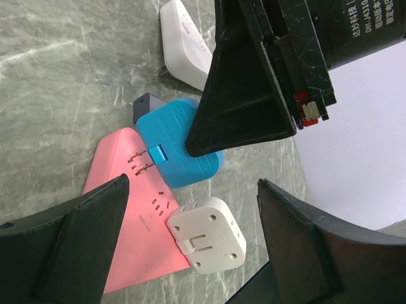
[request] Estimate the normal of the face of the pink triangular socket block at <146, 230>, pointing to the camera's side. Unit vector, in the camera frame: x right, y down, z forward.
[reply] [0.83, -0.33, -0.45]
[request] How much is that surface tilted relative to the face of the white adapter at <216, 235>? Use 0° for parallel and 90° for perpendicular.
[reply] 86°.
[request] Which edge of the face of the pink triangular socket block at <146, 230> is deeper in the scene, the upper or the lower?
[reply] The upper edge.
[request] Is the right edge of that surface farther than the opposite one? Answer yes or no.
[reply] Yes.
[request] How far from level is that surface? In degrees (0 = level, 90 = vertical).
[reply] 9°.
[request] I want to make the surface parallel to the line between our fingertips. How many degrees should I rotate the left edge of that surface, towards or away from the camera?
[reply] Turn it away from the camera by 56°.
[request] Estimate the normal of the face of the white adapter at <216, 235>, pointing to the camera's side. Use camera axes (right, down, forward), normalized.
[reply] [-0.31, 0.27, -0.91]
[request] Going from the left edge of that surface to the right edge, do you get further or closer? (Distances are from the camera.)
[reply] Closer.
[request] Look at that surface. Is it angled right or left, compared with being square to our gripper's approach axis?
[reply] Left.
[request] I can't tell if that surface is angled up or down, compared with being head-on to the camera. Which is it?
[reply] Down.
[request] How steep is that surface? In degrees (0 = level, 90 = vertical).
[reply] 77°.
